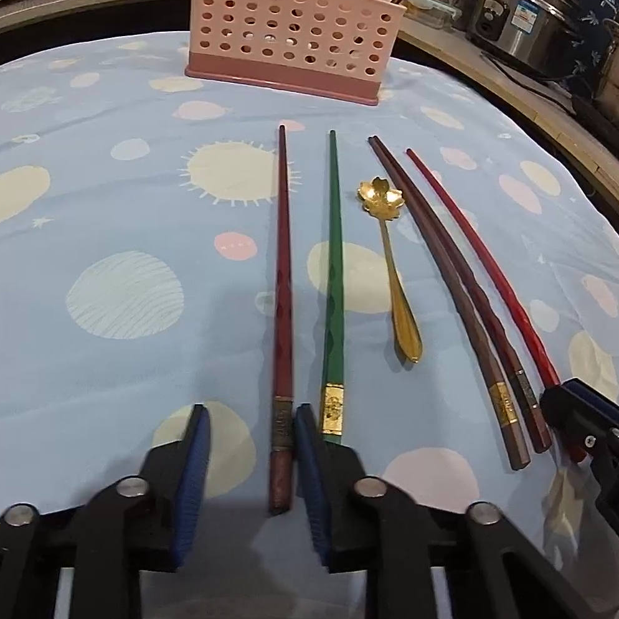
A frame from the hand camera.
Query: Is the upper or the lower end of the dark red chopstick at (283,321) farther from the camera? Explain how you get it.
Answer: Ends: lower (279,516); upper (282,126)
Axis, upper to lower (right, down, forward): [0.04, 0.80, -0.60]
Result: Upper
